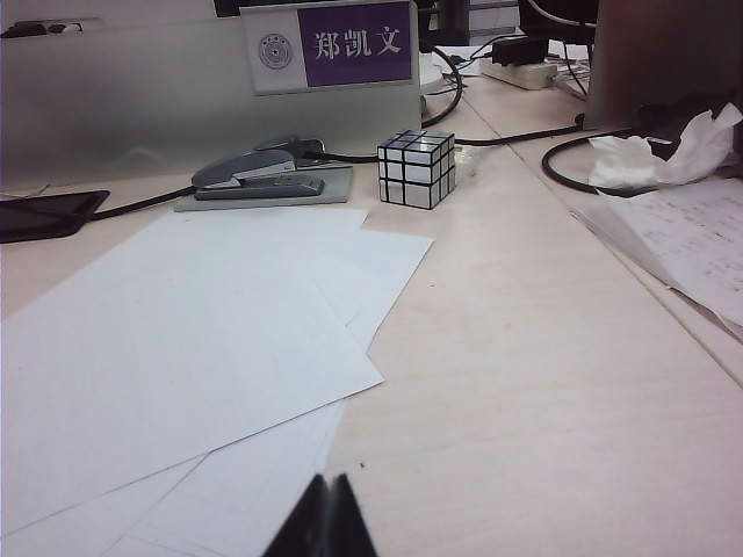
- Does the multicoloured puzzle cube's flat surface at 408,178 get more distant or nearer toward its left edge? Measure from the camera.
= more distant
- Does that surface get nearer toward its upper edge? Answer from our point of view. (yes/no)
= yes
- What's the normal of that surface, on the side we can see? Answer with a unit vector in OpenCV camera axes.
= x=-0.52, y=0.47, z=-0.71
